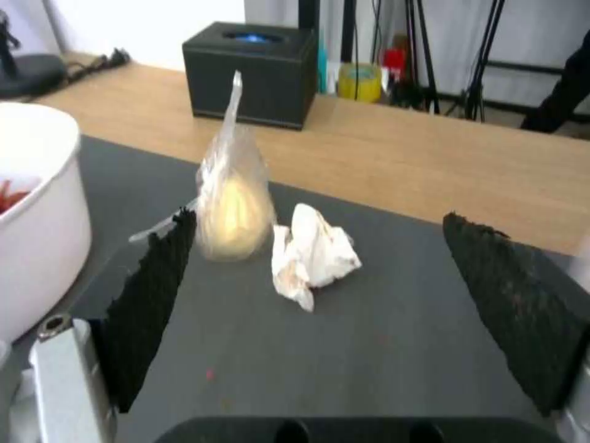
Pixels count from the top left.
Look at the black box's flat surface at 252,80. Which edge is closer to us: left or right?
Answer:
Right.
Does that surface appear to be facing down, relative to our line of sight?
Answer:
Yes.
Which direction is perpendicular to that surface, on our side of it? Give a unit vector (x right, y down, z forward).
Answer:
(-0.22, 0.60, -0.77)
